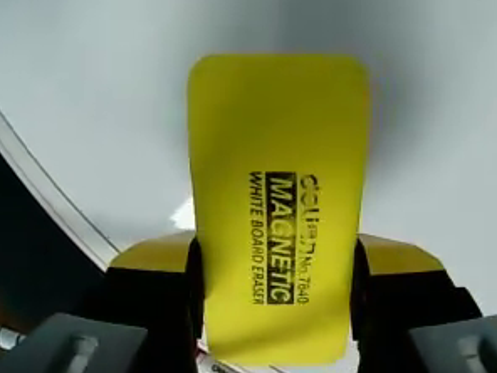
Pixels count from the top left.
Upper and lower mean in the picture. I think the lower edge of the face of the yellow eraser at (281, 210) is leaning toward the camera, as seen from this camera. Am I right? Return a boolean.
False
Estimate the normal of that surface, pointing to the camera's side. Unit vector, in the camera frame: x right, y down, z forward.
[-0.08, 0.29, -0.95]
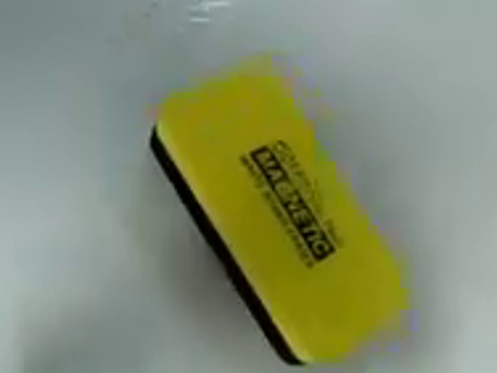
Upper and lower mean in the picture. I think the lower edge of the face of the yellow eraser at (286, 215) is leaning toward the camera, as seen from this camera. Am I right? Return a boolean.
True
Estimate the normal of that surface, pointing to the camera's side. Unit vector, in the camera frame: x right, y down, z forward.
[0.25, -0.32, -0.91]
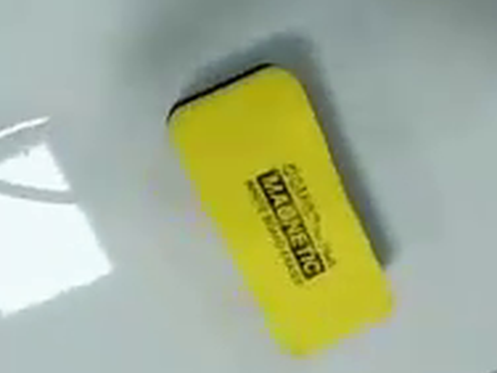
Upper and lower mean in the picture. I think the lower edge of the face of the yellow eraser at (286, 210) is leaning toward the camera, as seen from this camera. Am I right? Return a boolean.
False
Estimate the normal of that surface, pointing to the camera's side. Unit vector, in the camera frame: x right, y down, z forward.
[0.12, 0.27, -0.96]
